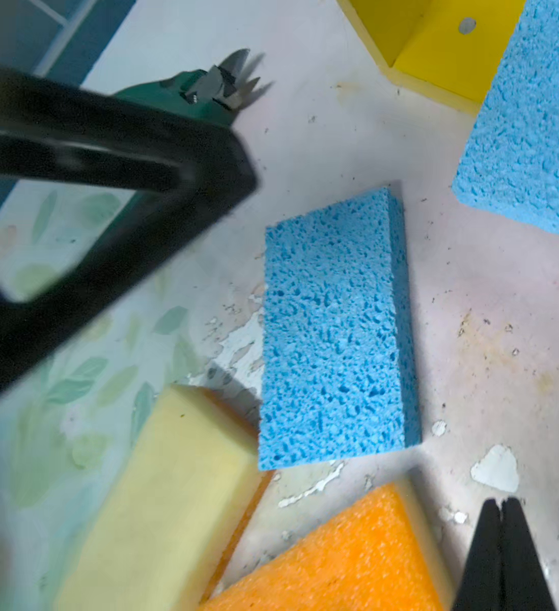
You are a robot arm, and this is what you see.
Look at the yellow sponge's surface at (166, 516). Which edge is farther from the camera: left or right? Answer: the left edge
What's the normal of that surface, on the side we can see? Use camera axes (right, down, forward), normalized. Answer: [-0.71, -0.24, -0.67]
